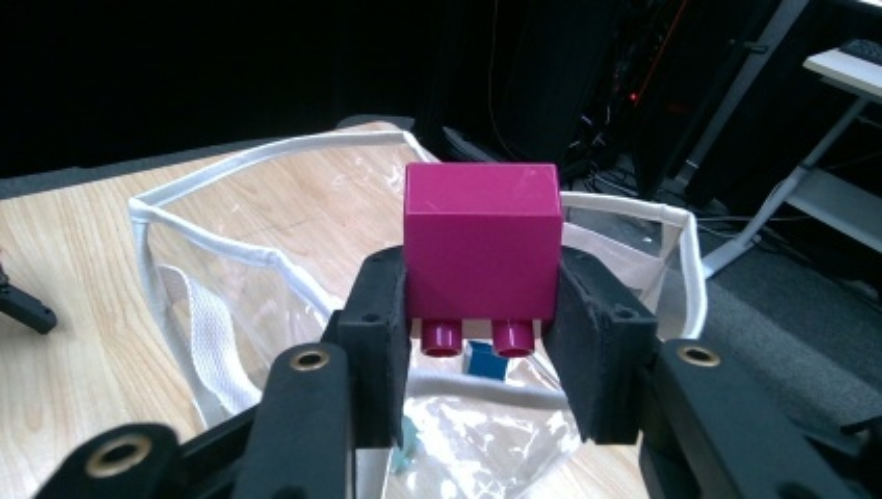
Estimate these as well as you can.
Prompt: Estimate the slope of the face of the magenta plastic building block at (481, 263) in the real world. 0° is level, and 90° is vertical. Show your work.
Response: Normal (right, down, forward): [-0.02, 0.22, -0.98]
Up: [0.17, -0.73, -0.67]
Result: 61 degrees

